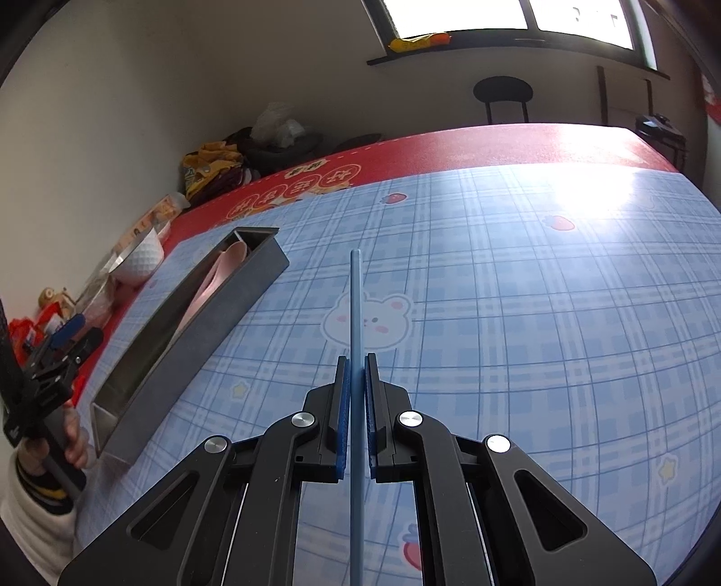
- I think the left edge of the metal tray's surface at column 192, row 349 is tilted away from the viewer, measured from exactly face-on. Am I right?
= No.
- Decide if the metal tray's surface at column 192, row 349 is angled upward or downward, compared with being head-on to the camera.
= Down.
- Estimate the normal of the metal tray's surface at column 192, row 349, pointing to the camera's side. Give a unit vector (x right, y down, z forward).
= [0.83, 0.28, -0.49]
